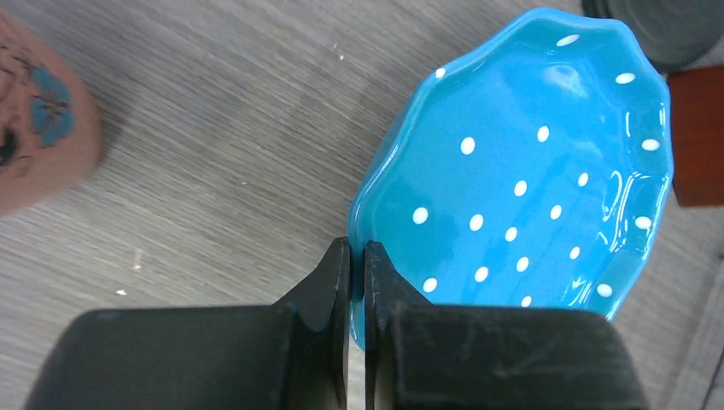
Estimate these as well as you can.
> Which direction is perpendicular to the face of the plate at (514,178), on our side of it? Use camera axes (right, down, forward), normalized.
(0.38, 0.30, -0.88)
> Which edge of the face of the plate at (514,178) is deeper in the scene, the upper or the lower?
Lower
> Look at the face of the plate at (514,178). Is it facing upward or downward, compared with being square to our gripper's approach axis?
Up
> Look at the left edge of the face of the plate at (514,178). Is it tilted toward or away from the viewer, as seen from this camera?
Toward
